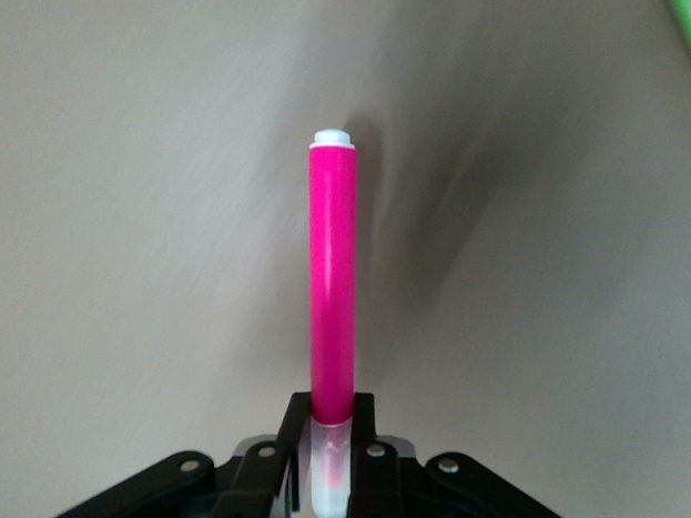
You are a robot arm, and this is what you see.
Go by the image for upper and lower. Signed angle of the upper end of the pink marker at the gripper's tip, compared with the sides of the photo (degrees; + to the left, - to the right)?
0

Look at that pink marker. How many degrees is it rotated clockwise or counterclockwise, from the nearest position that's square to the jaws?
2° CW

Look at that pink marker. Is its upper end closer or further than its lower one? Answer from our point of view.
Closer

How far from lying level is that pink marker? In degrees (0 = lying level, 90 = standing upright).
3°

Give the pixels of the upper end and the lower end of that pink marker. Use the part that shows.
(333,130) and (332,424)

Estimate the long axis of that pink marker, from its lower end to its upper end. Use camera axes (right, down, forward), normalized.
(0.01, -0.98, -0.22)

